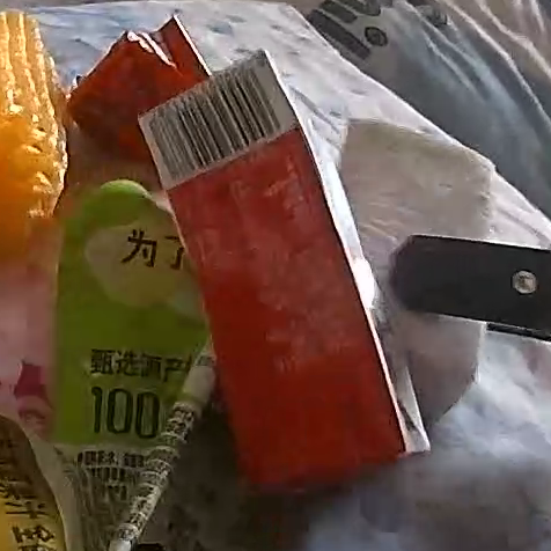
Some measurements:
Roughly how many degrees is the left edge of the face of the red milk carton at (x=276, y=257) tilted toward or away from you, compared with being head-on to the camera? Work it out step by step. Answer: Normal (right, down, forward): [-0.19, -0.10, -0.98]
Result: 11° away
